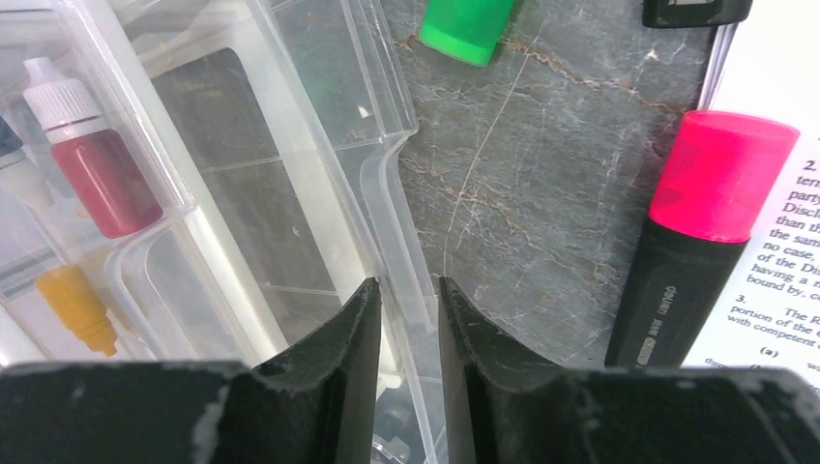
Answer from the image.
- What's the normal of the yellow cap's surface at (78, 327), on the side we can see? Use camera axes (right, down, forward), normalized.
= (0.63, 0.19, -0.75)
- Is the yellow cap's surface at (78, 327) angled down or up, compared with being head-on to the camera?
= Down
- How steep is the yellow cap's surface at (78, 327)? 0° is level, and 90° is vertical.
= 71°
